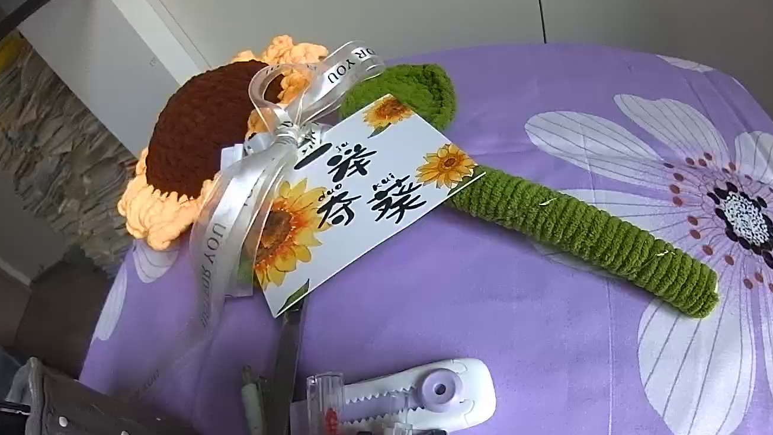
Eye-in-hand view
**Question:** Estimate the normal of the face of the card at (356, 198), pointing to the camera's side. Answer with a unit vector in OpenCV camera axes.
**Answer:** (-0.32, -0.55, -0.77)

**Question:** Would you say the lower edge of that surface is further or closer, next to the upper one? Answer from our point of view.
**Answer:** closer

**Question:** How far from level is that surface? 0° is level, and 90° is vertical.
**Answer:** 7°

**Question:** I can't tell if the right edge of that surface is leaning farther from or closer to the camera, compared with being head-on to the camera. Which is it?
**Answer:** closer

